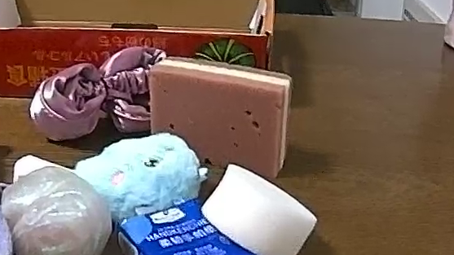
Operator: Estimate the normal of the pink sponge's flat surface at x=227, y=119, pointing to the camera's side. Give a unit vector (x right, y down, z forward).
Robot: [-0.32, 0.39, -0.86]
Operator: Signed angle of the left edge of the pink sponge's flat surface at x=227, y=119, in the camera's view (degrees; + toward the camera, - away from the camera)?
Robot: -20
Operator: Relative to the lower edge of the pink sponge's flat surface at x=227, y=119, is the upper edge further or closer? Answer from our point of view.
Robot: Closer
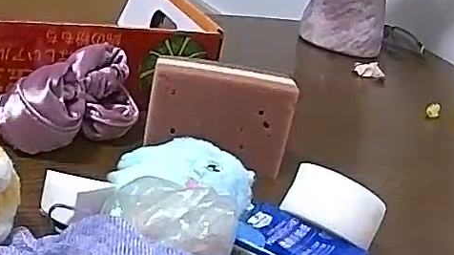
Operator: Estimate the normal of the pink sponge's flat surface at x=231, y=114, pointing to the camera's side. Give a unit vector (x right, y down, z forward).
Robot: [0.14, 0.38, -0.91]
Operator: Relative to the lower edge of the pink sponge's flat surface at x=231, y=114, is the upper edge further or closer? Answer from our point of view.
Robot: Closer
